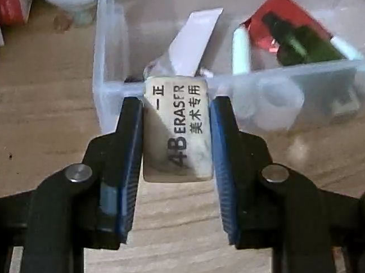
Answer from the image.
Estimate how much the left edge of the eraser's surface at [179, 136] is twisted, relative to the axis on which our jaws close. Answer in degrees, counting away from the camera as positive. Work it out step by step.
Normal (right, down, forward): [0.05, -0.29, -0.96]
Line between the fingertips: [1.00, 0.00, 0.03]
Result: -1

